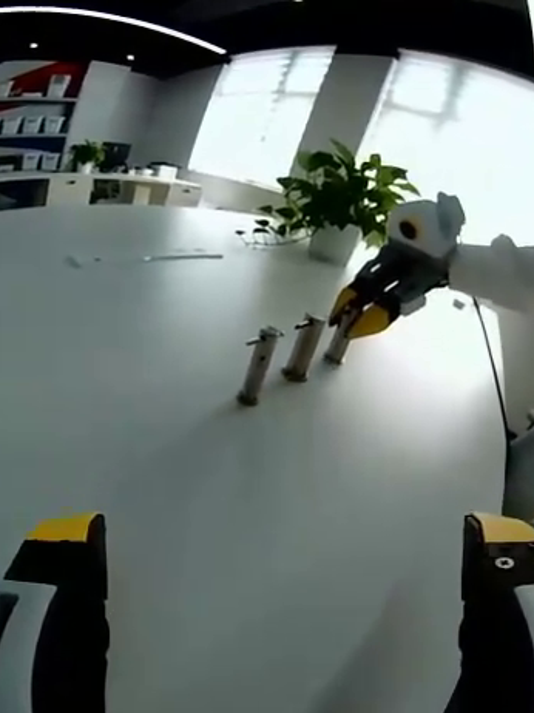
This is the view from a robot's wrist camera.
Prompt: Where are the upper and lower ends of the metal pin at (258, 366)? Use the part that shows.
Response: (271, 326) and (245, 405)

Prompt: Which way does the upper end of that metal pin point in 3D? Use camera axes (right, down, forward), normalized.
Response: [0.28, -0.83, -0.49]

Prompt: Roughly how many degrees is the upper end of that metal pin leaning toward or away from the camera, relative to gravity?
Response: 0 degrees

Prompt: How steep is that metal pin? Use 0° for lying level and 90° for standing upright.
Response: 90 degrees

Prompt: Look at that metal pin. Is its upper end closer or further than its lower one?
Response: closer

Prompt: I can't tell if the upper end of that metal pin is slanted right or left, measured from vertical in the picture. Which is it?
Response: right

